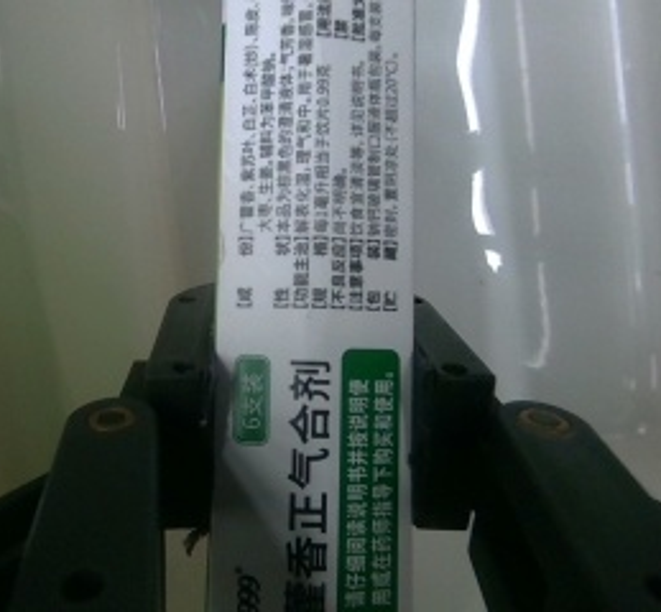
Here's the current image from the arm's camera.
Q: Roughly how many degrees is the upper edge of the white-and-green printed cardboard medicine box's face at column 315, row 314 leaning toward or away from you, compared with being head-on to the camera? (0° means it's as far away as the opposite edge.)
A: 4 degrees away from me
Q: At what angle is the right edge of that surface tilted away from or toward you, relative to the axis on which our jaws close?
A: 2 degrees toward me
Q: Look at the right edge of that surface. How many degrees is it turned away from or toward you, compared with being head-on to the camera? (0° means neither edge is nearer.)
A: 7 degrees away from me
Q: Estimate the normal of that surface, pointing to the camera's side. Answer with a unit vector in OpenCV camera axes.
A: x=0.14, y=-0.08, z=-0.99
